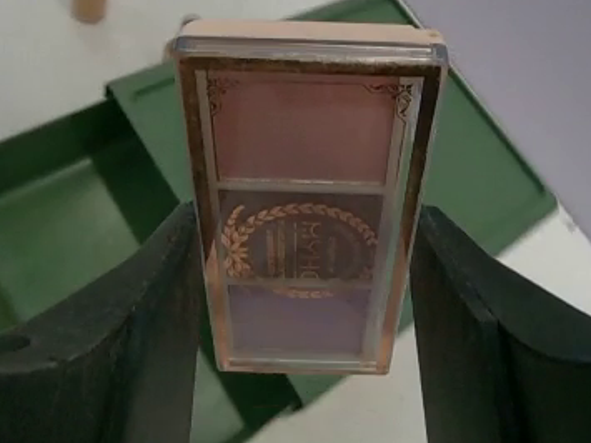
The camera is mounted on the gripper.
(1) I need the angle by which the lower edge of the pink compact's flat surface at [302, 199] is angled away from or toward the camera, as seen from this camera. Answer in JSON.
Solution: {"direction": "away", "degrees": 43}
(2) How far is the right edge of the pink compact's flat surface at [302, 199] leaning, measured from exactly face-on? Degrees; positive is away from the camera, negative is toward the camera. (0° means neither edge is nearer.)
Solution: -4
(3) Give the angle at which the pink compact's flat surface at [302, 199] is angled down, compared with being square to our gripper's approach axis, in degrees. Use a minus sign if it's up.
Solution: -13
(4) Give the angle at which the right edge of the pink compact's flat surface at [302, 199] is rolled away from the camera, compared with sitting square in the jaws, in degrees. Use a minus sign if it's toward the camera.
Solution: -2
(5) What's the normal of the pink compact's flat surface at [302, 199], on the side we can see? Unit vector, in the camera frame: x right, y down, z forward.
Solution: (-0.06, 0.70, -0.71)
